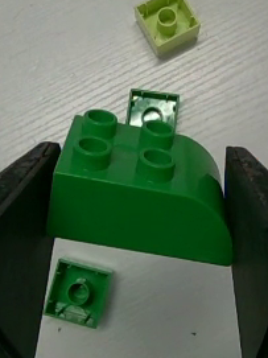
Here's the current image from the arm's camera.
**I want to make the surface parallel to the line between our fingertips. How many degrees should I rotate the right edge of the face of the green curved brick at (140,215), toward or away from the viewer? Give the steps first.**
Normal (right, down, forward): [-0.13, 0.54, -0.83]
Line between the fingertips: [1.00, 0.01, -0.06]
Result: turn it 4° away from the viewer

